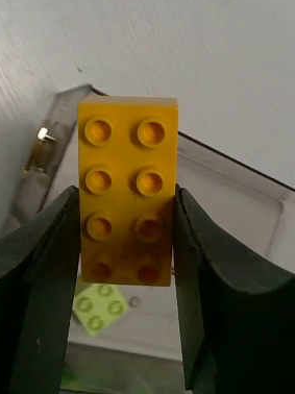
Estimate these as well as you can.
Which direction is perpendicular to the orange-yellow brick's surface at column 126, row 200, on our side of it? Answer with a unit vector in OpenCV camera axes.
x=0.03, y=0.27, z=-0.96

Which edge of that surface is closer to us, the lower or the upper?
upper

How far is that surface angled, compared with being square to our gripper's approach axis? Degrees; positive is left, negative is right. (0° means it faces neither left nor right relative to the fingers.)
-2

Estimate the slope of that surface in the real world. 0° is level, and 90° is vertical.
26°

